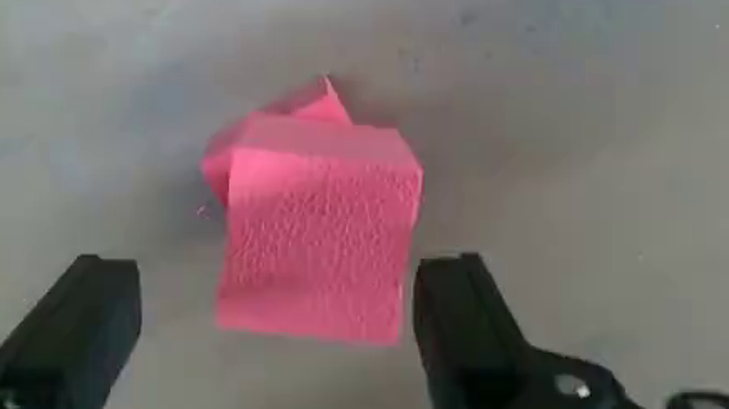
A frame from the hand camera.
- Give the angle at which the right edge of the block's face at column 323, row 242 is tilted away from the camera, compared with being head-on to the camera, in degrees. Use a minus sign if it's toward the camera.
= 3
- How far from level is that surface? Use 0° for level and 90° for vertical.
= 2 degrees.
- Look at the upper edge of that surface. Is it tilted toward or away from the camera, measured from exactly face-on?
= Toward the camera.
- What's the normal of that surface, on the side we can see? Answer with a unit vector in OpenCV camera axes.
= x=0.11, y=0.29, z=-0.95
